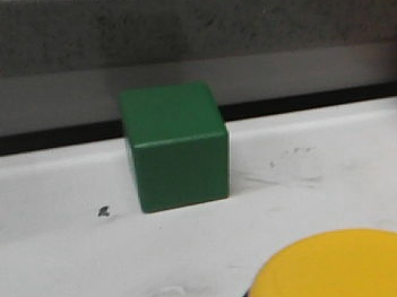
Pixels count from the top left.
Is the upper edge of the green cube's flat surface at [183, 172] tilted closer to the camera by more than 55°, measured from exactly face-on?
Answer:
no
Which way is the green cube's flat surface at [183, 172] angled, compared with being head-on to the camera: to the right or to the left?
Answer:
to the right
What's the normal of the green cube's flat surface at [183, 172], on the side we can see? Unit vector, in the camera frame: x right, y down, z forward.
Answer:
x=0.22, y=0.62, z=-0.75
